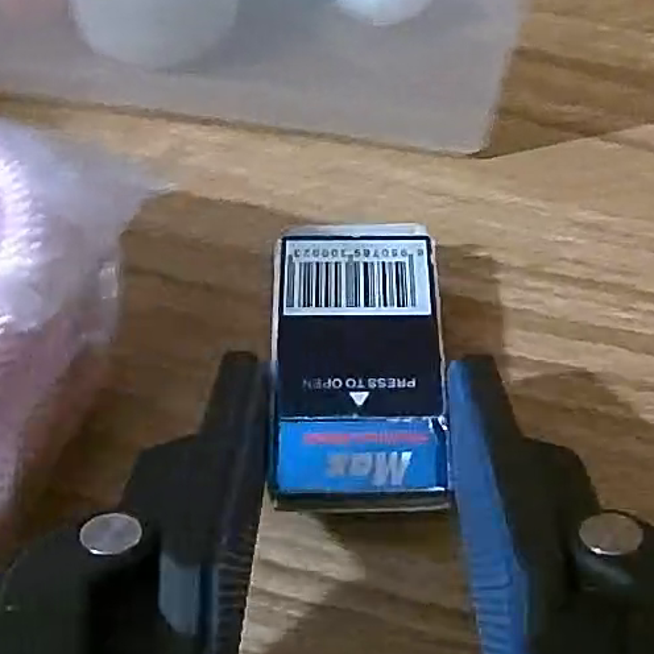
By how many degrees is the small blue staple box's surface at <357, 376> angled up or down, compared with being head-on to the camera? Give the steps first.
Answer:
Normal (right, down, forward): [-0.02, -0.47, -0.88]
Result: up by 25 deg
